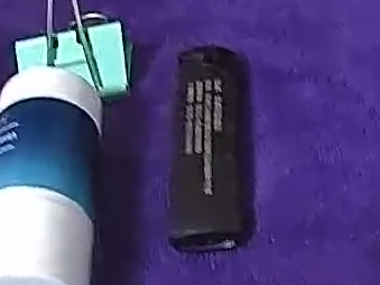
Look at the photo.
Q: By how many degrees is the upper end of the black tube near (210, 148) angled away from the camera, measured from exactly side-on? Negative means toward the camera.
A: 43
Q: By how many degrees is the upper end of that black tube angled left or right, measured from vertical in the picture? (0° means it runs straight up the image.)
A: 1 degree left.
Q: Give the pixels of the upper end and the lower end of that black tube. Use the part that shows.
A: (210, 46) and (213, 251)
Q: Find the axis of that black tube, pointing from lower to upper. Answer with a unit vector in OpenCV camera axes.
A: (0.00, -0.74, 0.68)
